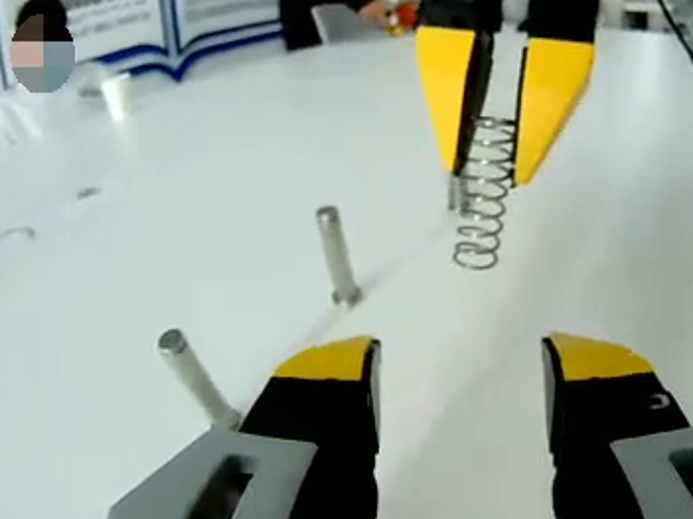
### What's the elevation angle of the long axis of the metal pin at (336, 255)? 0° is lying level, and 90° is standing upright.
88 deg

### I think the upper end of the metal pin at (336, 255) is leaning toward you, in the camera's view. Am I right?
yes

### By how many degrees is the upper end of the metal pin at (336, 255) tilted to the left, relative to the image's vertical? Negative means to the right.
15

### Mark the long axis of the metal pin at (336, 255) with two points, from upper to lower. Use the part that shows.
(324, 206) and (349, 303)

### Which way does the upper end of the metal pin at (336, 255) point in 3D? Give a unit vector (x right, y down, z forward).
(-0.19, -0.79, -0.59)

